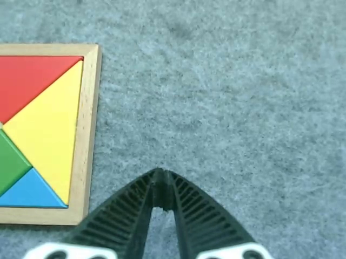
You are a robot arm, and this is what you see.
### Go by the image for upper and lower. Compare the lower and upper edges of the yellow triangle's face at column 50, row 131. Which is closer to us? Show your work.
Normal (right, down, forward): x=-0.04, y=-0.20, z=-0.98
Result: The lower edge.

